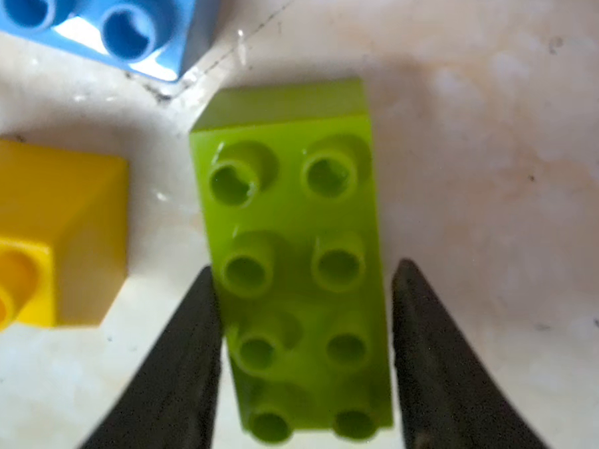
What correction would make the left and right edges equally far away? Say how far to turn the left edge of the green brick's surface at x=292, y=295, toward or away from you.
turn it toward me by 5 degrees
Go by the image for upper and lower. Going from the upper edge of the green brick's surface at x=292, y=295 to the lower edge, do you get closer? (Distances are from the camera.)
no
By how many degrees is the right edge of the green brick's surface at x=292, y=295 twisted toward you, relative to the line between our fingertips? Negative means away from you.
3
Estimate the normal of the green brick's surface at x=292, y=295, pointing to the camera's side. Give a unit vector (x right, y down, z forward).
x=-0.06, y=0.51, z=-0.86
